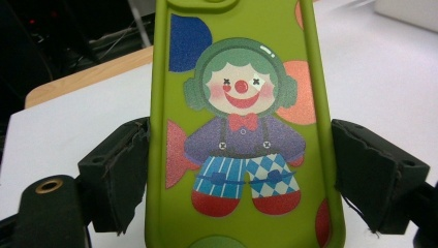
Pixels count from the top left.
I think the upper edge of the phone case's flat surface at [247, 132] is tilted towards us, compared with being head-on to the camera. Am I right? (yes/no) no
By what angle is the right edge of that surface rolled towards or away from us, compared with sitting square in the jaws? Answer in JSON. {"direction": "away", "degrees": 2}
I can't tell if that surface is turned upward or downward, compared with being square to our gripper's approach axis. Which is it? up
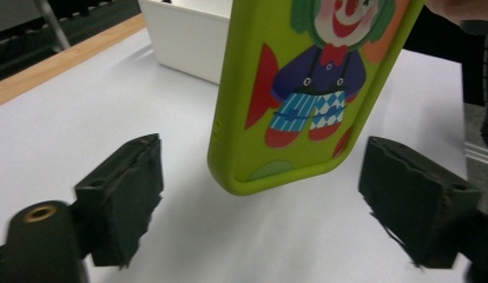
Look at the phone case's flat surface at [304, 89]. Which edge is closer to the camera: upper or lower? upper
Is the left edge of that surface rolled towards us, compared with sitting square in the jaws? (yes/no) yes
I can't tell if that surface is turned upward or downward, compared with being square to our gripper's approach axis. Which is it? down
